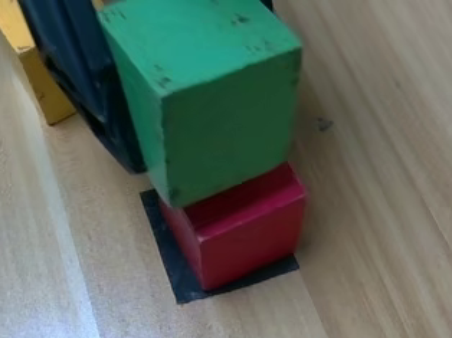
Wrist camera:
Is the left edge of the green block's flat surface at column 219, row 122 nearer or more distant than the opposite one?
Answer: Nearer
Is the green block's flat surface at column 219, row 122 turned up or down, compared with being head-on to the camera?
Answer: Down
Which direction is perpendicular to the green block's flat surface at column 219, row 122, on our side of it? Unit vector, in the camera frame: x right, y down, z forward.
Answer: x=0.46, y=0.61, z=-0.64
